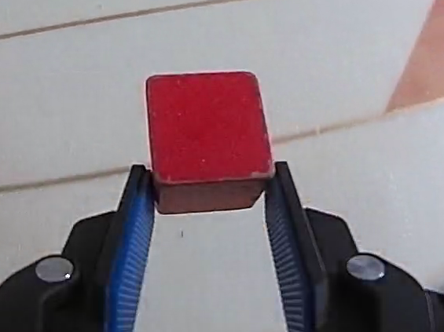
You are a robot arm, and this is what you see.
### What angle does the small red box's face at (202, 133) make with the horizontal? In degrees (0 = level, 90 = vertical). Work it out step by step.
Normal (right, down, forward): (0.09, -0.26, -0.96)
Up: (0.10, -0.22, -0.97)
Result: 2°

